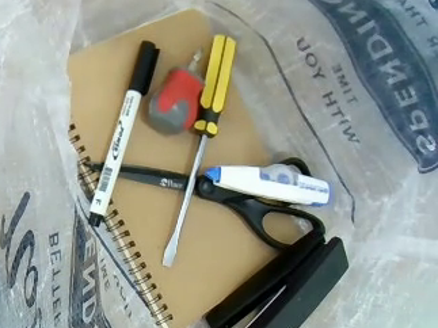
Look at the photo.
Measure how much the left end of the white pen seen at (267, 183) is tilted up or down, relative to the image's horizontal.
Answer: 8° up.
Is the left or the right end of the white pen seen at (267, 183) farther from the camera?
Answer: Right.
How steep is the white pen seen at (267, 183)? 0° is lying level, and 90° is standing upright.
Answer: 0°.
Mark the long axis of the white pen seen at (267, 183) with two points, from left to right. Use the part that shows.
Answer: (203, 174) and (330, 193)
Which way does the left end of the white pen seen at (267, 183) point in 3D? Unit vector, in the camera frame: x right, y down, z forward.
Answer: (-0.90, -0.10, -0.43)
